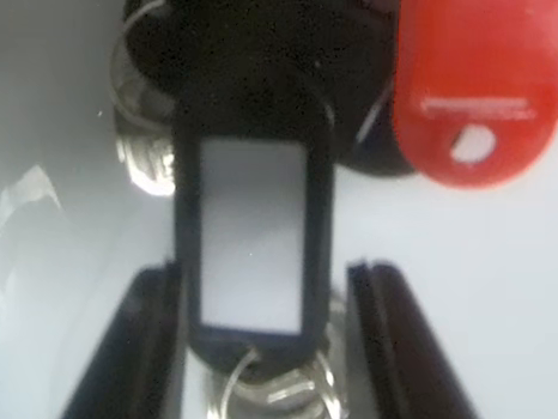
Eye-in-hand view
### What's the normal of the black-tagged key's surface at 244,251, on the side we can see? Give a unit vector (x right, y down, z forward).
[-0.09, 0.52, -0.85]

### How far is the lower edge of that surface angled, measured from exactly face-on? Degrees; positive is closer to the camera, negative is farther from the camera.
-34

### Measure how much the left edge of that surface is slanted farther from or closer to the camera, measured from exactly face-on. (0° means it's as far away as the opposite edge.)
Farther from the camera by 9°.

